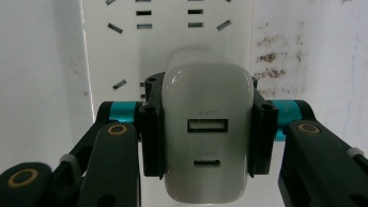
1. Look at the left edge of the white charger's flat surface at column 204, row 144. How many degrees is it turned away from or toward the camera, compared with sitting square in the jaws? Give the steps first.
Normal (right, down, forward): (0.05, 0.33, -0.94)
Line between the fingertips: (1.00, 0.00, 0.05)
Result: 0 degrees
